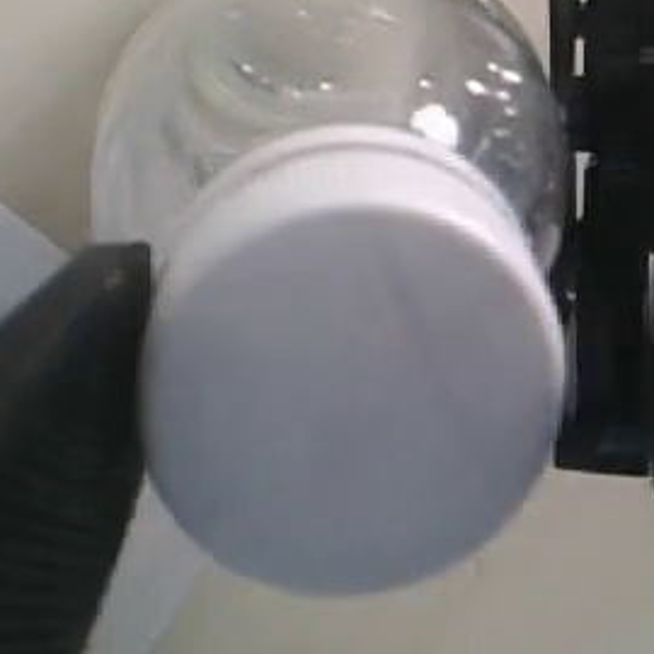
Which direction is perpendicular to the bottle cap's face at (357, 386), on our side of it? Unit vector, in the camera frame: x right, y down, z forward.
x=0.00, y=0.32, z=-0.95
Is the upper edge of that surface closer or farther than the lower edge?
closer
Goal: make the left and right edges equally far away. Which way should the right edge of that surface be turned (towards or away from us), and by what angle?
turn it towards us by 1 degree
